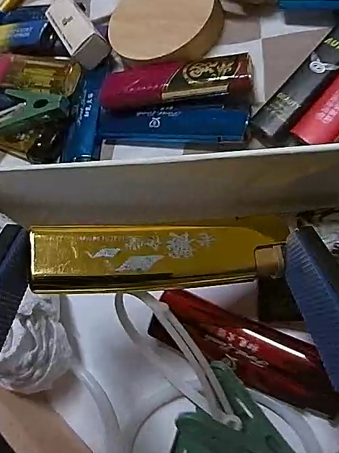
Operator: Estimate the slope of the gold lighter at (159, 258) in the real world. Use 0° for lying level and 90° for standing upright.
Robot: 27 deg.
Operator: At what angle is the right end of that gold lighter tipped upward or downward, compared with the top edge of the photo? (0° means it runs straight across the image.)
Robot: Up by 2 deg.
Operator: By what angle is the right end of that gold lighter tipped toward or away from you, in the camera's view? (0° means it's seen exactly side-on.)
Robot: Away by 6 deg.
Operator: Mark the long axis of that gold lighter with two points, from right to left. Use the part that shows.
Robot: (288, 248) and (29, 259)
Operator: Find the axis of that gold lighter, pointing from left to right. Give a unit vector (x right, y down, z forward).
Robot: x=0.99, y=-0.04, z=0.12
